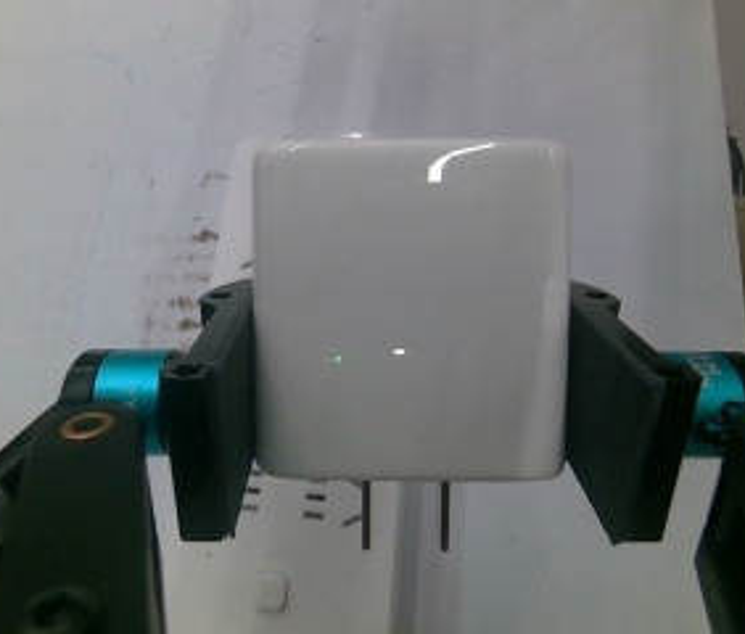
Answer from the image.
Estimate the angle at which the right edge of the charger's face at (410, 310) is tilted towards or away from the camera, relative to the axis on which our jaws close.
4 degrees towards

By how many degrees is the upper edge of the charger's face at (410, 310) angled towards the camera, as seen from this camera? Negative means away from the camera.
7

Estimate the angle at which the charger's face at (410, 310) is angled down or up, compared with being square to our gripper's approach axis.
11 degrees up

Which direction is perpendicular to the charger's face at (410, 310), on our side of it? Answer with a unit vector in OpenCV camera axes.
x=-0.03, y=0.13, z=-0.99

